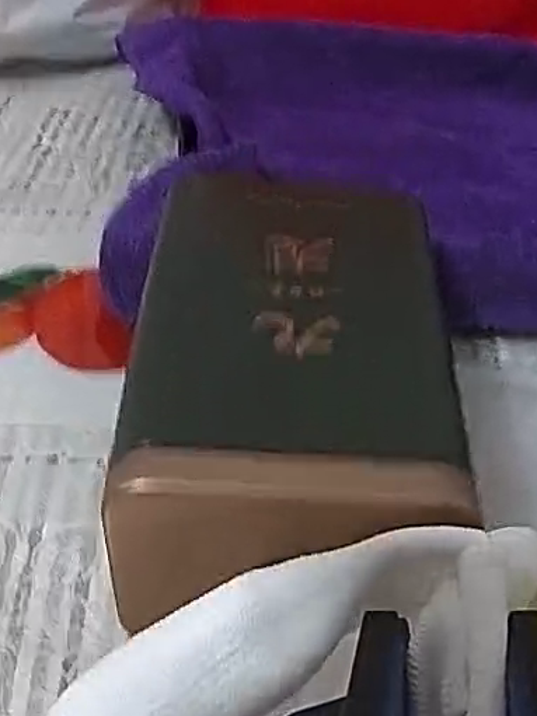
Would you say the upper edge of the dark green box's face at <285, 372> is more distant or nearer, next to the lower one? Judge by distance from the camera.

More distant.

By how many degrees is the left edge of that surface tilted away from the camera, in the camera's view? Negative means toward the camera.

-6

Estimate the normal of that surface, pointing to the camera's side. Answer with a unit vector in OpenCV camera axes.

[0.06, -0.73, -0.68]

